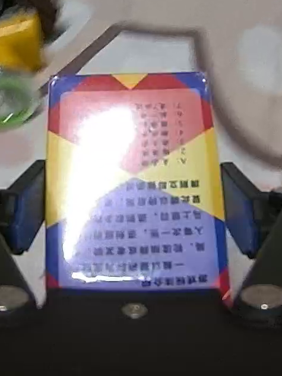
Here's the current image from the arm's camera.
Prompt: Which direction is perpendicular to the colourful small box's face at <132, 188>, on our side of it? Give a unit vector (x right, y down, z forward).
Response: (-0.03, -0.34, -0.94)

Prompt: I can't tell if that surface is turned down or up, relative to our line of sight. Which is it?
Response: up

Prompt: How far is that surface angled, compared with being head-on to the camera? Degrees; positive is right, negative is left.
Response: -3

